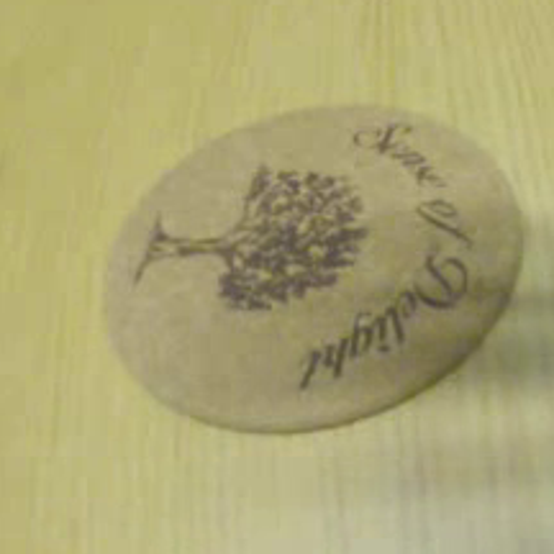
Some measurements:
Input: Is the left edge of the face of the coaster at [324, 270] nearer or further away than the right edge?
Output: further away
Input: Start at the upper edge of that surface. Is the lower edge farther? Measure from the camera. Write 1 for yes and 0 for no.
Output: 0
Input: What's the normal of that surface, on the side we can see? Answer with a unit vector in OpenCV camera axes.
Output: [-0.24, -0.51, -0.82]
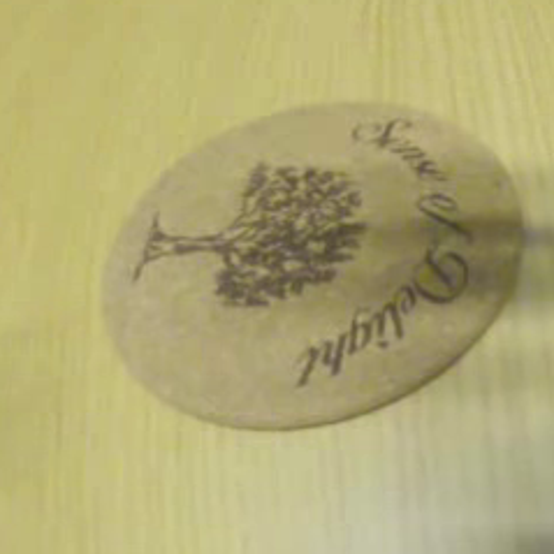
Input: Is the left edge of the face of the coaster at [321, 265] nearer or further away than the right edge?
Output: further away
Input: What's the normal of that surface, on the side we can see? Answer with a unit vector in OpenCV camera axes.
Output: [-0.27, -0.46, -0.84]
